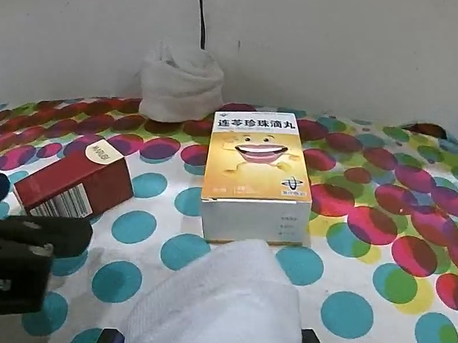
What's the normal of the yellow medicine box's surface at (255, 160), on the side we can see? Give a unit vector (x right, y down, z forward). (-0.02, -0.79, -0.61)
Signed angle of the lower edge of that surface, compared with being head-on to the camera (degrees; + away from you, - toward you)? -54
